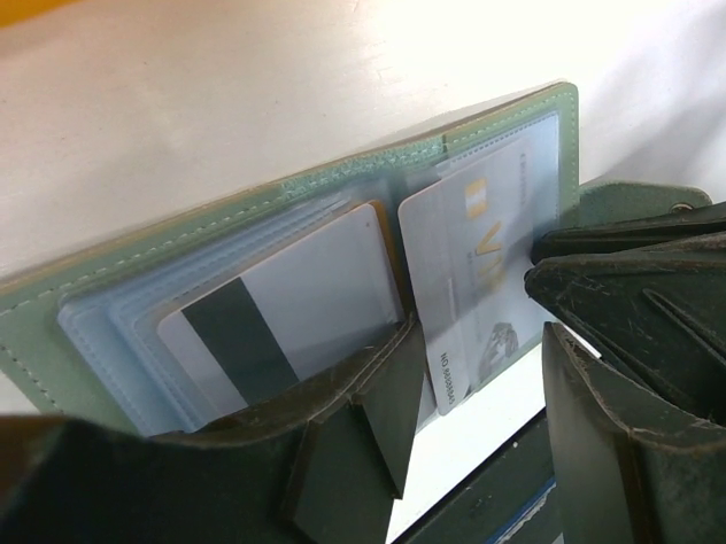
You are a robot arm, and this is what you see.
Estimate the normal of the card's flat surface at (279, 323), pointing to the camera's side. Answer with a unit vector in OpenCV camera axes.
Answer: [0.45, 0.40, -0.80]
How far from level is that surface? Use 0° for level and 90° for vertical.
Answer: 2°
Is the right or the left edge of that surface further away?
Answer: the right edge
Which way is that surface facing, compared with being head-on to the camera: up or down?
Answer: down
